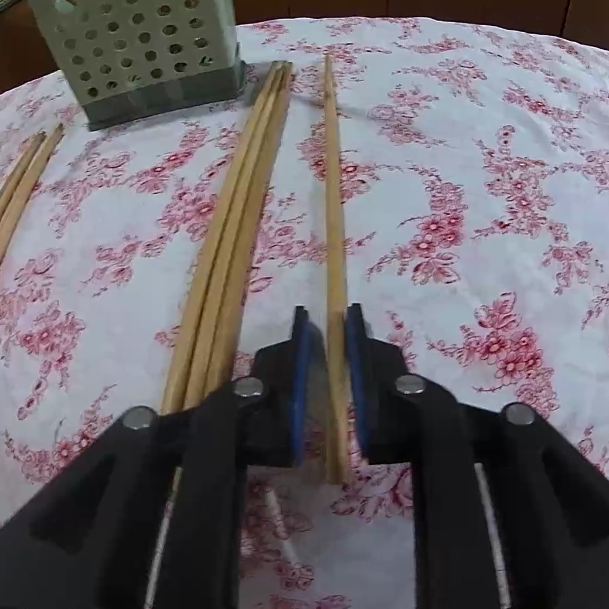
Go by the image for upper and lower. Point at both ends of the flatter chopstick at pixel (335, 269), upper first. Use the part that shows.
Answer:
(329, 54) and (339, 483)
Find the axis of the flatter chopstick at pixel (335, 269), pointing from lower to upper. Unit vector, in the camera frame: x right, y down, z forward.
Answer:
[0.03, -0.90, 0.44]
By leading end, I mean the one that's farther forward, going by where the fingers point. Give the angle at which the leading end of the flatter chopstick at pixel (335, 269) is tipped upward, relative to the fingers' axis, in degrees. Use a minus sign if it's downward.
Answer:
37
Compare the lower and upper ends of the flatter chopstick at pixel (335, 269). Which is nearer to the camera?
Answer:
Lower
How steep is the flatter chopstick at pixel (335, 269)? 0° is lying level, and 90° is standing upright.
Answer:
1 degree
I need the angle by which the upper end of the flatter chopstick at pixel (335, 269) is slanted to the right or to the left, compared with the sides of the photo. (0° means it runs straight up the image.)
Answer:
Left by 1 degree
